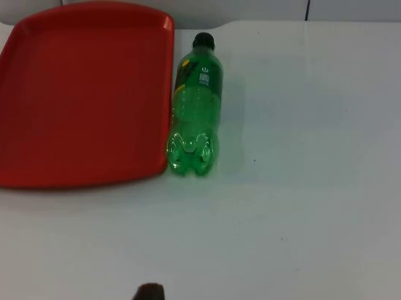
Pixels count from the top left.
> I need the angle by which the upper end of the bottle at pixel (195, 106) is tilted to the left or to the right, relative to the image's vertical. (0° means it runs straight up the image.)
5 degrees right.
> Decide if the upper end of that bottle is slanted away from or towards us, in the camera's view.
Away.
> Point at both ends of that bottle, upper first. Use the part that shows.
(202, 32) and (189, 175)
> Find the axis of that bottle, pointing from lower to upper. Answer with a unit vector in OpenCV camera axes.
(0.06, -0.78, 0.63)
